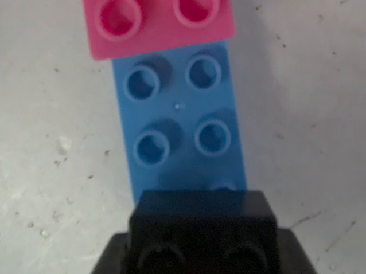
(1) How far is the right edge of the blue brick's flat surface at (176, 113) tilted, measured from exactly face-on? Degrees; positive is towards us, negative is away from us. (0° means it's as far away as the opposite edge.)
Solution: 3
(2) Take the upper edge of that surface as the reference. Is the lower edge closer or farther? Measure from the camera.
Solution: Farther.
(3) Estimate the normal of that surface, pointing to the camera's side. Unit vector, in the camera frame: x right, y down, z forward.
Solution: x=-0.03, y=0.20, z=-0.98
